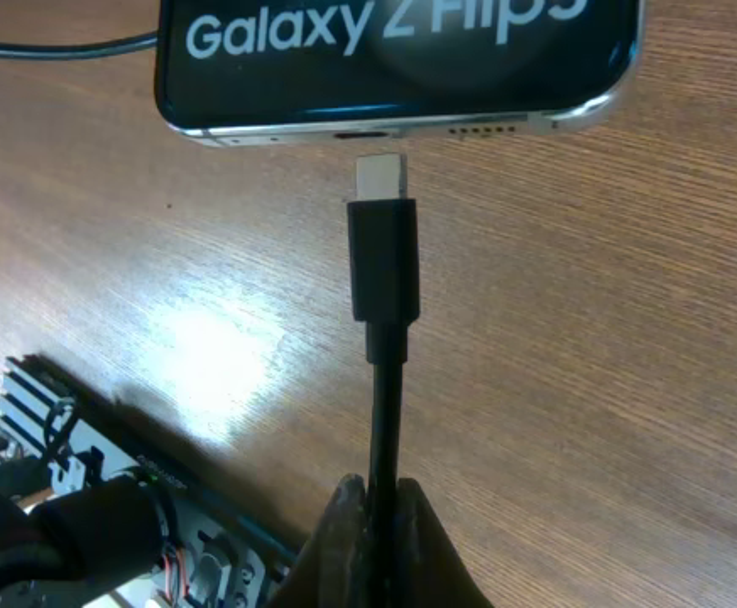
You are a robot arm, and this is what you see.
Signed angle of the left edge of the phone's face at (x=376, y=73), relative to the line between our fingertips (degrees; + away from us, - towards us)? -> 19
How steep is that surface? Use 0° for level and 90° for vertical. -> 10 deg
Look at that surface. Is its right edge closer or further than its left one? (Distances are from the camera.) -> closer
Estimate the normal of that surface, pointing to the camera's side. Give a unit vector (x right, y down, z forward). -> (-0.36, 0.03, -0.93)
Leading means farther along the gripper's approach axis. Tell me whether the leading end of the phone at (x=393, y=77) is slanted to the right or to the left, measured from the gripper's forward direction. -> to the left
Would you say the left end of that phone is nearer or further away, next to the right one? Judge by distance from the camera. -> further away
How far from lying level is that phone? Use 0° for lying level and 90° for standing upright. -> 10 deg
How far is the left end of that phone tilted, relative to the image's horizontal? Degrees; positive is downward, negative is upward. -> 0
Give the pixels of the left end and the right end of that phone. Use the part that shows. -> (x=153, y=80) and (x=636, y=76)
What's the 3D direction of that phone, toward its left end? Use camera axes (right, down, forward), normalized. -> (-0.93, -0.13, 0.36)
